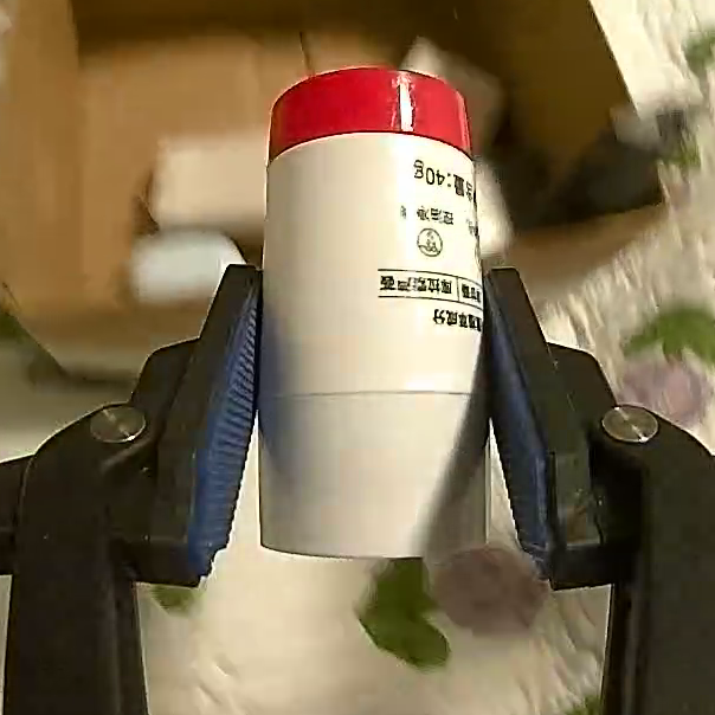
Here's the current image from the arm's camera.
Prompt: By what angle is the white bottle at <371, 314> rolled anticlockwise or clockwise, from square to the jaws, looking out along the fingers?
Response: 0°

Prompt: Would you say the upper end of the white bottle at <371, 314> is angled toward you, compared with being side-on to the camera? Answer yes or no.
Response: no

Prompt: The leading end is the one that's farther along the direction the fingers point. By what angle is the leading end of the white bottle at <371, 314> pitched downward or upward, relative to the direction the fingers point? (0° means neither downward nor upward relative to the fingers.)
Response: up by 50°

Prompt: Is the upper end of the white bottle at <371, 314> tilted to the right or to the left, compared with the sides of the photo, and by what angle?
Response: 0°

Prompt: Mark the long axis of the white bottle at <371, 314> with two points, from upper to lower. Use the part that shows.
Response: <370, 69> and <370, 558>

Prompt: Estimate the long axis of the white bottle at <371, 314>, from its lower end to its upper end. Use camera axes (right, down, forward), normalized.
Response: [0.00, -1.00, 0.09]

